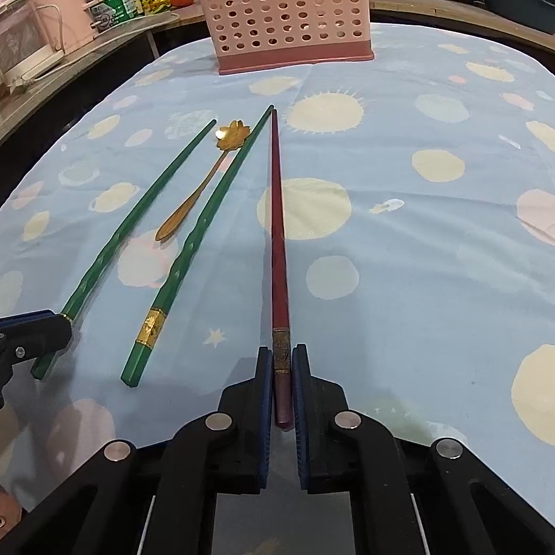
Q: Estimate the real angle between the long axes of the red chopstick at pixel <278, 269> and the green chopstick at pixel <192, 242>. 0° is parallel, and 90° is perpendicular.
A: 18°
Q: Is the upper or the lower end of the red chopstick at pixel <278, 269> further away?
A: Upper
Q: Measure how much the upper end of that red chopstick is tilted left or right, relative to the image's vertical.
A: Left by 2°
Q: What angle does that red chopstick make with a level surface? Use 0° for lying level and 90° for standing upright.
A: 3°
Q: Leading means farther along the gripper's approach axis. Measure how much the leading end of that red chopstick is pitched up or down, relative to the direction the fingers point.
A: Up by 38°
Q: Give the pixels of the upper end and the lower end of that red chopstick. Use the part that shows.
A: <274, 108> and <284, 430>
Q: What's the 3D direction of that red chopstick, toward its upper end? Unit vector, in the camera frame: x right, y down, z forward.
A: [-0.02, -0.79, 0.61]
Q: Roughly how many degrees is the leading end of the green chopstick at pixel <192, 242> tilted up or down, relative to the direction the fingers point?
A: Up by 43°
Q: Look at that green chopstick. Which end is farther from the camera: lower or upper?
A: Upper
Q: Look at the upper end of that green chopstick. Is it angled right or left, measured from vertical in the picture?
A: Right
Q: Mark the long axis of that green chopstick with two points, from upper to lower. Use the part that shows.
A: <272, 106> and <127, 385>
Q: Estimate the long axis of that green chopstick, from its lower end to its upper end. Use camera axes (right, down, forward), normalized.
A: [0.27, -0.82, 0.51]
